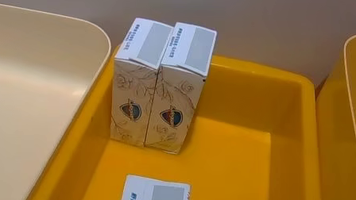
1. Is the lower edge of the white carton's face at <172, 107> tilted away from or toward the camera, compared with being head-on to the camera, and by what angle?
42 degrees away from the camera
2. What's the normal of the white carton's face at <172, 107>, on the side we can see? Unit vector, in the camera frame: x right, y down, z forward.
x=-0.19, y=0.64, z=-0.74
